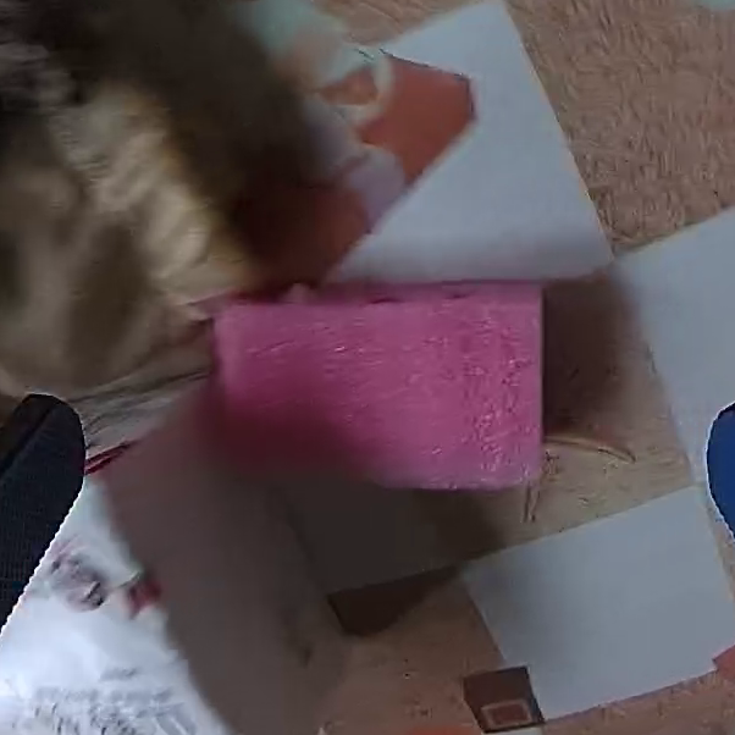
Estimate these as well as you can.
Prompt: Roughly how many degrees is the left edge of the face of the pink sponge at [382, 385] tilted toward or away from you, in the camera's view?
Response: away by 12 degrees

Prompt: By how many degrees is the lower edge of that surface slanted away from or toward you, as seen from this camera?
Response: away by 23 degrees

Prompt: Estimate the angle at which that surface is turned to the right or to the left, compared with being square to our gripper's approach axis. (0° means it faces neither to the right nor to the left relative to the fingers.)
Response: left by 10 degrees

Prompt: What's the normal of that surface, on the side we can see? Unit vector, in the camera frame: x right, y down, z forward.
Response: (-0.21, 0.36, -0.91)

